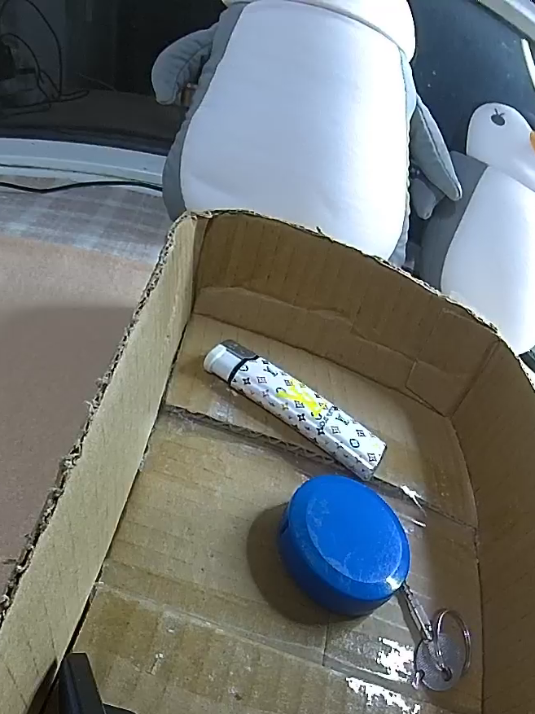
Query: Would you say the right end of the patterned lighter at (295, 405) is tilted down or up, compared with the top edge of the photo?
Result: Down.
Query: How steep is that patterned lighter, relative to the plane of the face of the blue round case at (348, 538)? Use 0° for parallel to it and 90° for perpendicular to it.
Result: 0 degrees.
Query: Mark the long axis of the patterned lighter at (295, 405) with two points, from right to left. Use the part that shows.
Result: (377, 467) and (209, 349)
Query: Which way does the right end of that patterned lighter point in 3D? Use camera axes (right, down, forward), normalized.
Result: [0.84, 0.49, -0.21]
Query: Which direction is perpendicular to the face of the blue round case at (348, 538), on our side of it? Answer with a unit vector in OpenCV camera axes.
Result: [0.32, -0.78, -0.54]
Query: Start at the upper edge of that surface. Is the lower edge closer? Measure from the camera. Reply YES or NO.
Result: YES
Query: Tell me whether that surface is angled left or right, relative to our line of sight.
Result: Right.
